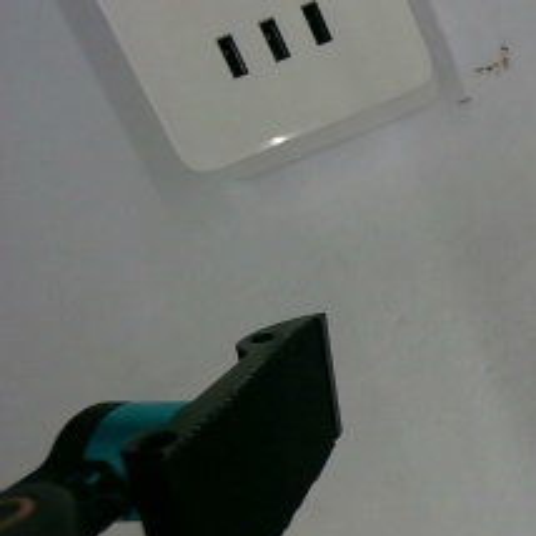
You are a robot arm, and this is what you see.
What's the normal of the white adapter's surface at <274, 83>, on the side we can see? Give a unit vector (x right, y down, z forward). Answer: x=-0.33, y=0.09, z=-0.94
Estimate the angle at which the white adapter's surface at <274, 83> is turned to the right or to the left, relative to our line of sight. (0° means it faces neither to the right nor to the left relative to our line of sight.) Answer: left by 18°
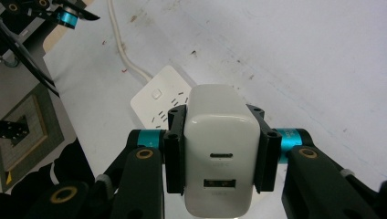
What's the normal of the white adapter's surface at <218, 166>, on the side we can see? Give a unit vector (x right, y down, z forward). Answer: x=-0.01, y=0.30, z=-0.95
